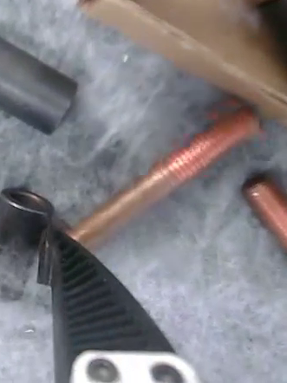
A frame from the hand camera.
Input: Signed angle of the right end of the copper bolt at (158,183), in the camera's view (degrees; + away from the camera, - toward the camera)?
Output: 3
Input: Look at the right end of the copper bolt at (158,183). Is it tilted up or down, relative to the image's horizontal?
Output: Up.
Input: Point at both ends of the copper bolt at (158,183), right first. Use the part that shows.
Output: (254,114) and (75,243)
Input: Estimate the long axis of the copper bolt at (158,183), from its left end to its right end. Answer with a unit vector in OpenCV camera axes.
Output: x=0.80, y=-0.61, z=0.02
